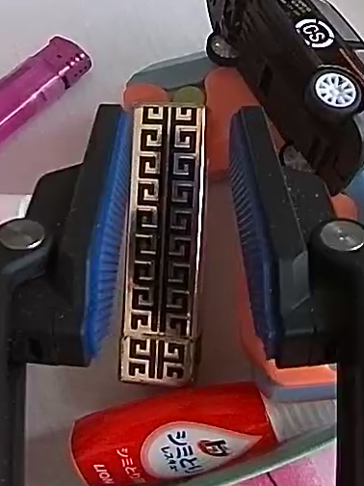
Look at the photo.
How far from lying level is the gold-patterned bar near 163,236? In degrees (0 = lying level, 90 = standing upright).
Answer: 20°
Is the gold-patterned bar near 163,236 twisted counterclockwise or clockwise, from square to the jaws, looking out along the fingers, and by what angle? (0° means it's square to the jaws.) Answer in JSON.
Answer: {"direction": "CW", "degrees": 5}
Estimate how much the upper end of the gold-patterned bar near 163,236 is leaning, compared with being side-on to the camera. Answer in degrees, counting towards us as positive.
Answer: 8
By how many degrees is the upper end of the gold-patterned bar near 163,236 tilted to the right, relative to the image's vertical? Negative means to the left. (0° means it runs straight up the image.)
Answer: 4
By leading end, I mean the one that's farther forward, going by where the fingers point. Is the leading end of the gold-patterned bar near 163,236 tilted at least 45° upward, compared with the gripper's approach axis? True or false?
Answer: true
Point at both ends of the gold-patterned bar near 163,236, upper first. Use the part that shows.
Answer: 175,85 and 151,385
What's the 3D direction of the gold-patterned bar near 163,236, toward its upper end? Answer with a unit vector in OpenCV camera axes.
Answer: (0.07, -0.99, -0.14)
